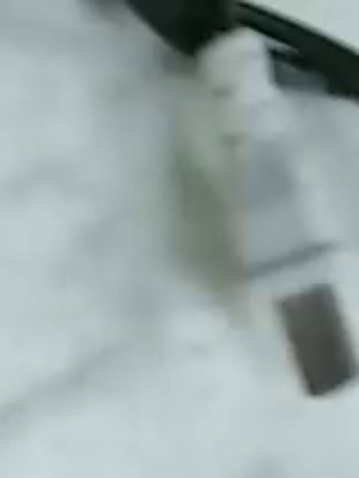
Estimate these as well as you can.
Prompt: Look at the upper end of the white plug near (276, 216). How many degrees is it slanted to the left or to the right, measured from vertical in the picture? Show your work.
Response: Ends: upper (217, 37); lower (333, 392)
Result: Left by 18°

